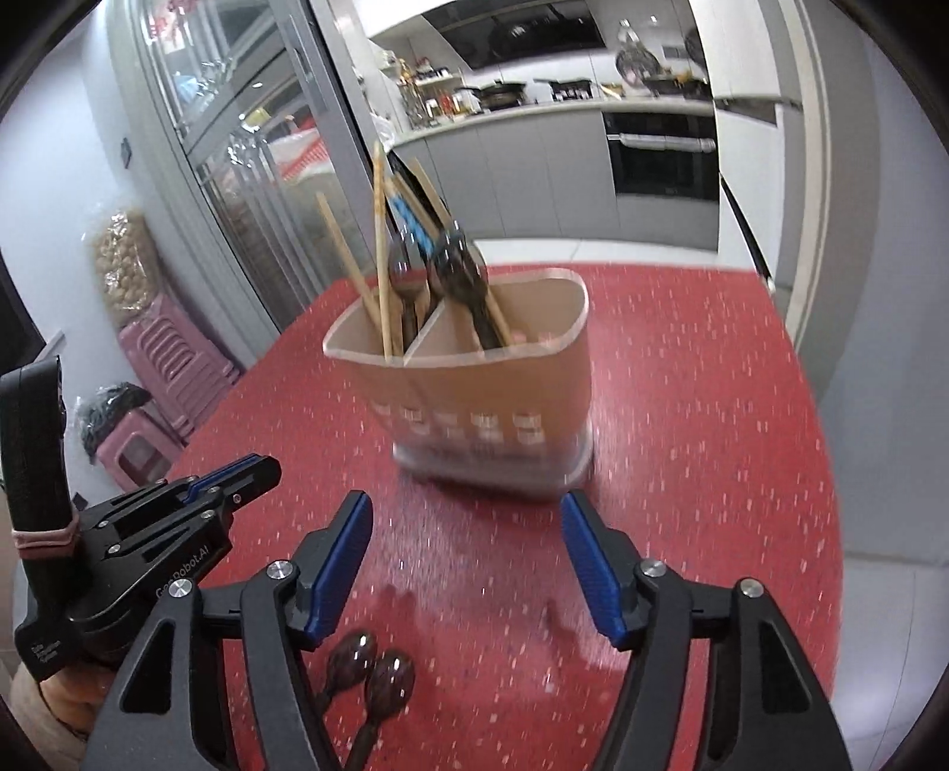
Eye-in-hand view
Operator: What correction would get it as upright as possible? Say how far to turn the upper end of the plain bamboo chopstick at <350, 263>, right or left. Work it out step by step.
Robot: Ends: upper <317, 192>; lower <384, 334>
Axis, lower to upper (right, down, forward): [-0.44, -0.89, -0.10]
Up: [-0.25, -0.72, -0.65]
Result: 0 degrees
